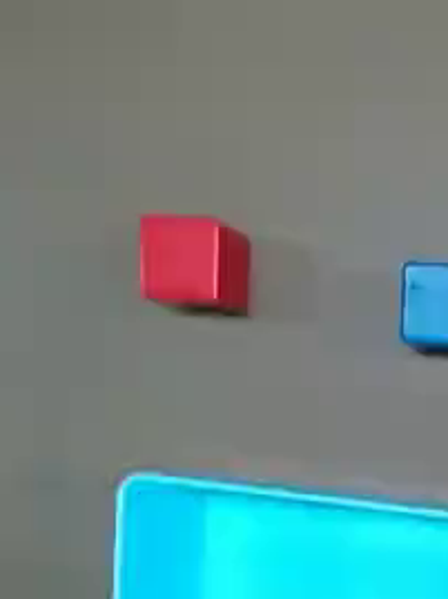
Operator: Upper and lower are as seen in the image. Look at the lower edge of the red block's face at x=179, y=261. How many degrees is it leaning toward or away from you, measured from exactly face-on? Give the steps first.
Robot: Normal (right, down, forward): [-0.40, -0.06, -0.91]
Result: toward me by 6 degrees
